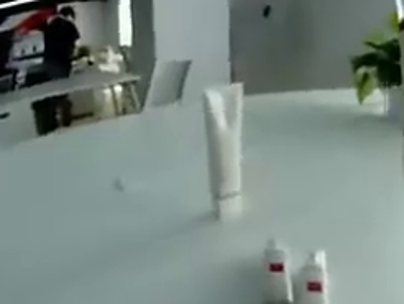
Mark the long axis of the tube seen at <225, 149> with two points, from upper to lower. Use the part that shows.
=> <223, 83> and <227, 215>
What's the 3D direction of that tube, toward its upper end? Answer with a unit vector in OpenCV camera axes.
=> x=-0.06, y=-0.95, z=-0.30
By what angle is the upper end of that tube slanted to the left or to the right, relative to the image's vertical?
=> Left by 2 degrees.
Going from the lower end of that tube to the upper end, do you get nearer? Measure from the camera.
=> Yep.
